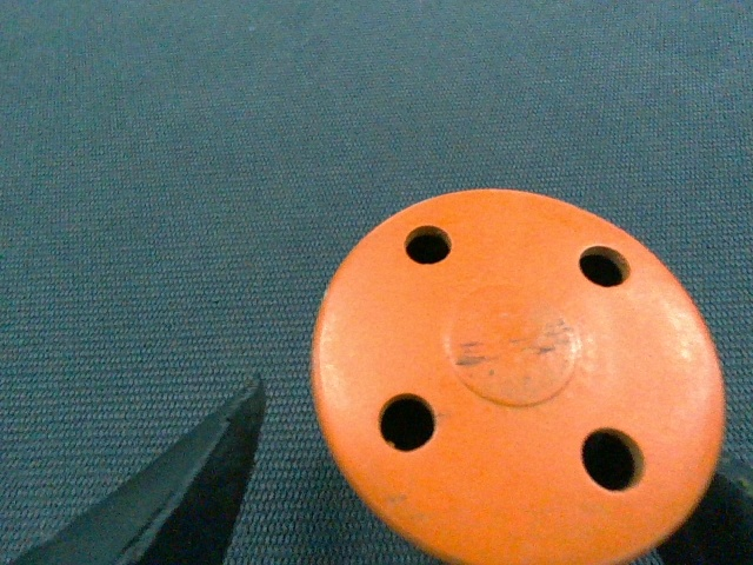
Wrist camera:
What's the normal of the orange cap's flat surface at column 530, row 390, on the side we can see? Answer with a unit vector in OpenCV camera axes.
x=-0.04, y=-0.33, z=-0.94
